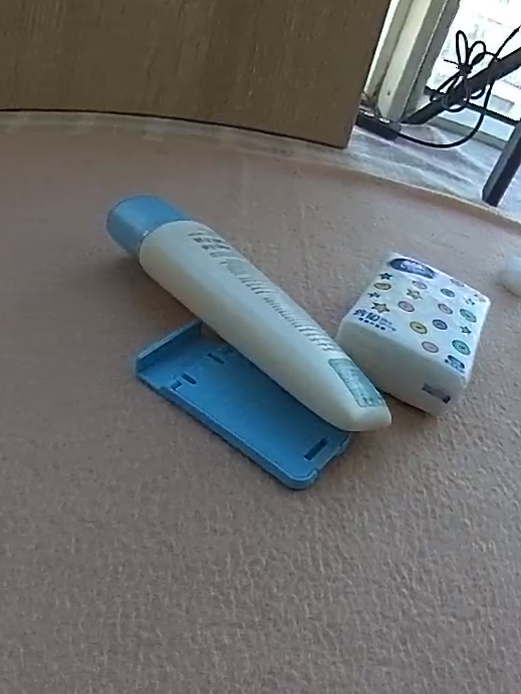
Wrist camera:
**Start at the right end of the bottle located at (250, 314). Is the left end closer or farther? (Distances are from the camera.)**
Farther

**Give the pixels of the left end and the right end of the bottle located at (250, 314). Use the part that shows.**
(116, 203) and (378, 434)

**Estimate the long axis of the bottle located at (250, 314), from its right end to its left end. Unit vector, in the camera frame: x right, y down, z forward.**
(-0.65, -0.62, 0.45)

